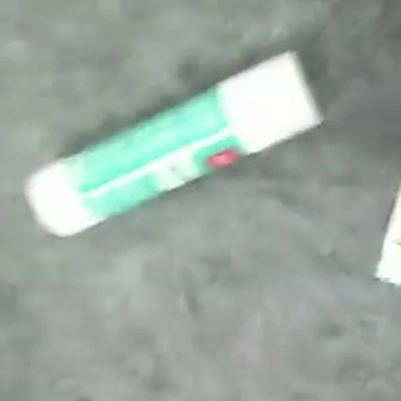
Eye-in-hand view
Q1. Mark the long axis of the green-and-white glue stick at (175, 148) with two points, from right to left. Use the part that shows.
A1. (308, 83) and (35, 216)

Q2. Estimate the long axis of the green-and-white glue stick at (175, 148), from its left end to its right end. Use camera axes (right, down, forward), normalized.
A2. x=0.86, y=-0.42, z=-0.30

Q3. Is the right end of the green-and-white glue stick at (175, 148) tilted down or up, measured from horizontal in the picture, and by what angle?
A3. Up by 26°

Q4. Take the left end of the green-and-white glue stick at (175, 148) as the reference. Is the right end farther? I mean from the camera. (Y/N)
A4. N

